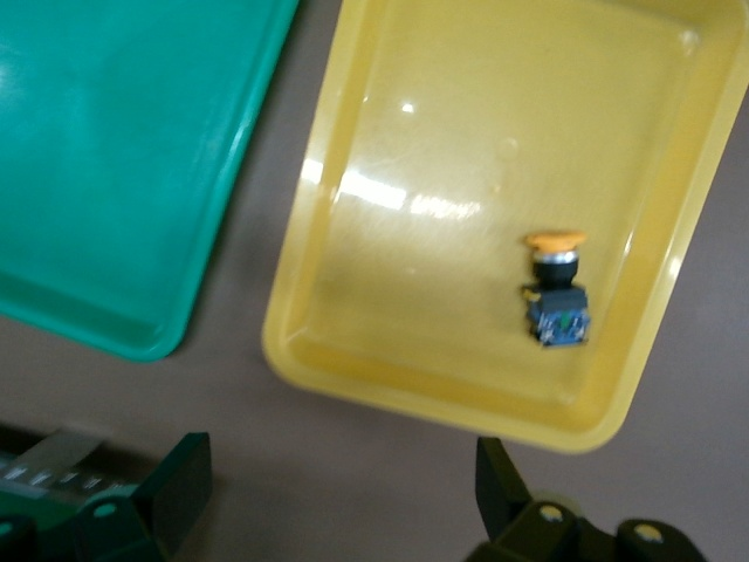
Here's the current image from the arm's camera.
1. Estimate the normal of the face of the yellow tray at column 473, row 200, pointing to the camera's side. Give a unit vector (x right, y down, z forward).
(0.02, 0.14, -0.99)
